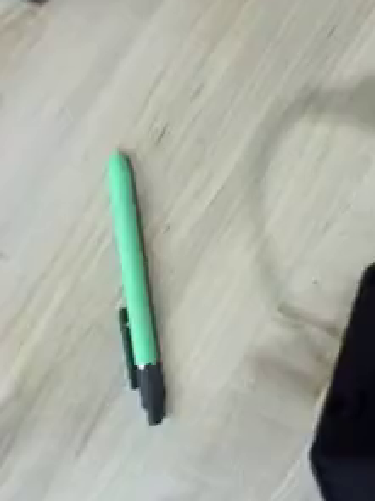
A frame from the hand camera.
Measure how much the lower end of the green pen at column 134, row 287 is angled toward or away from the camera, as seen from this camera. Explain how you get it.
Ends: lower column 150, row 425; upper column 118, row 151
Axis, upper to lower (right, down, forward): x=0.11, y=0.99, z=0.06
Result: Away by 6 degrees

